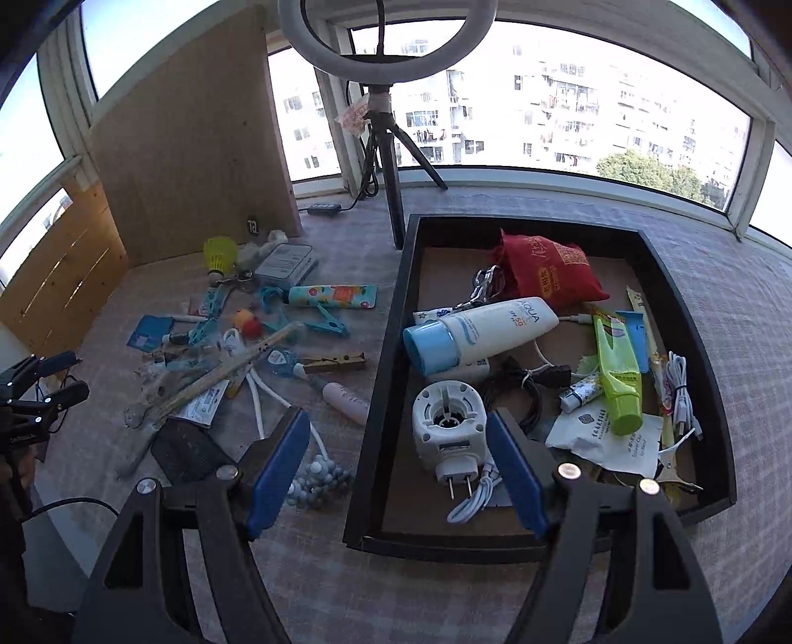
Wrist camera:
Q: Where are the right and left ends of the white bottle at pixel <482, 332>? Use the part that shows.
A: <554, 307> and <408, 356>
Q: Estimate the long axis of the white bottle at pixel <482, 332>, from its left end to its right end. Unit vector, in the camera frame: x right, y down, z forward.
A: (0.93, -0.26, 0.27)
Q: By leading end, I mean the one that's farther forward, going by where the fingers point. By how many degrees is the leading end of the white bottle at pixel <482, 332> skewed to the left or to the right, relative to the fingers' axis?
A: 70° to the right
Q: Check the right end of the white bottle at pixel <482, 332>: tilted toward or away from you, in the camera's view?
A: away from me
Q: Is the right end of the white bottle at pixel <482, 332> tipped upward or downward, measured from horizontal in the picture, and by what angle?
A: 19° upward
